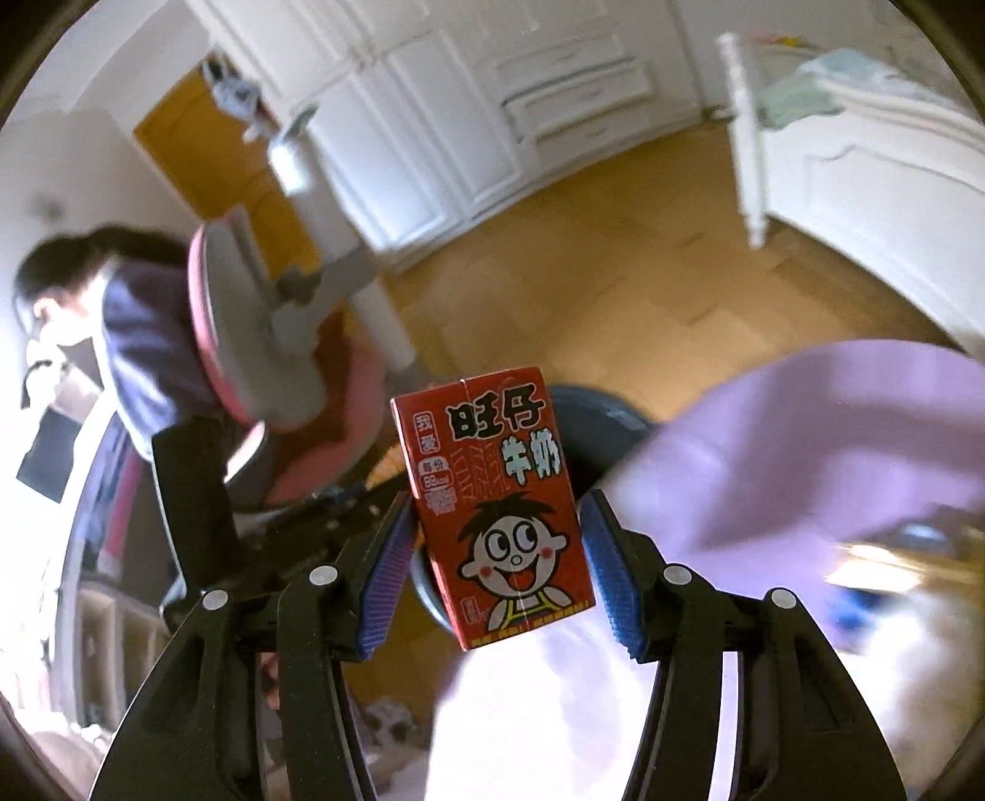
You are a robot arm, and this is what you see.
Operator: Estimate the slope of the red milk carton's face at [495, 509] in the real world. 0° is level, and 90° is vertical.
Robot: 39 degrees.
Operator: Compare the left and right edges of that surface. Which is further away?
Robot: The right edge.
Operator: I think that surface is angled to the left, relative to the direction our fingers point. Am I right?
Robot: No.
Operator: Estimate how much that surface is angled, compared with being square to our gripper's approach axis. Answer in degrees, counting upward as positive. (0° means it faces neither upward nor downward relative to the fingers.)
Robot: 26
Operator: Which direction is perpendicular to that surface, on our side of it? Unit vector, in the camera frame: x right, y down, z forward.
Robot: (0.17, -0.22, -0.96)
